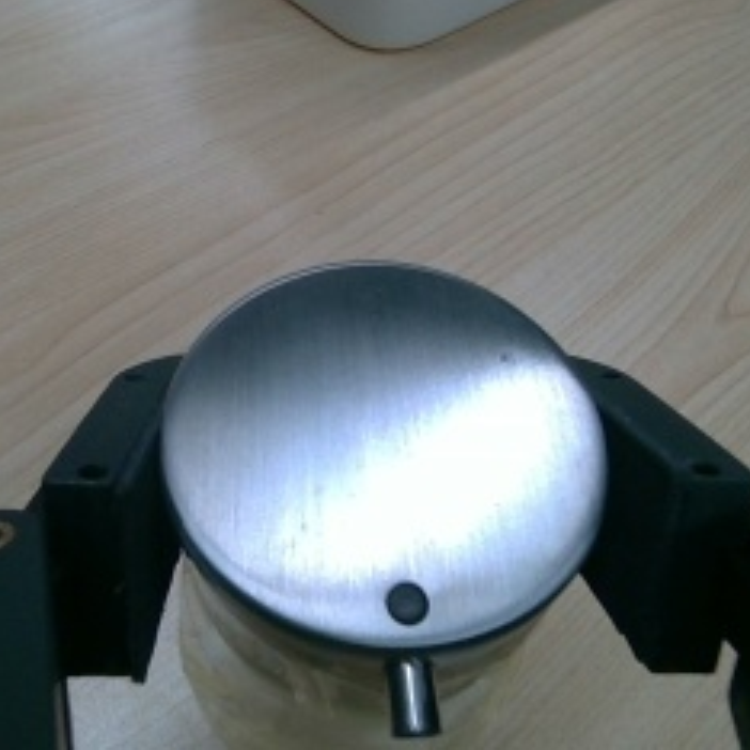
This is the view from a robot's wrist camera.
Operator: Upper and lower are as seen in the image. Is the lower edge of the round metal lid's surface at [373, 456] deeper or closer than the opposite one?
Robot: Closer
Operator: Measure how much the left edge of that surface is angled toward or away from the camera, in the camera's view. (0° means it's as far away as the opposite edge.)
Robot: Toward the camera by 7 degrees
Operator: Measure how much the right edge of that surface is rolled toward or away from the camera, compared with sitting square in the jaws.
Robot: 0 degrees
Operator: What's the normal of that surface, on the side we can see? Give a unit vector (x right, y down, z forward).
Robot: x=0.10, y=-0.59, z=-0.80
